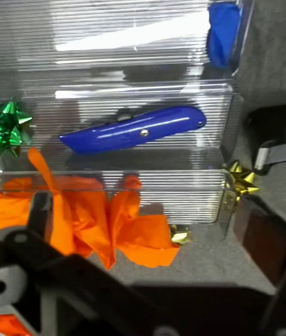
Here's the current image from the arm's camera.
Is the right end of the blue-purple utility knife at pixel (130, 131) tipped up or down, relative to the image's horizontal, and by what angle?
14° up
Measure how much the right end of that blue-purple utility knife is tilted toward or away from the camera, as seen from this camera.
5° toward the camera
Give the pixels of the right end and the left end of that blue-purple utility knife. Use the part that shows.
(204, 112) and (61, 149)
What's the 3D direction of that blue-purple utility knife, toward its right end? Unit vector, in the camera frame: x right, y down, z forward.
(0.97, -0.23, -0.08)
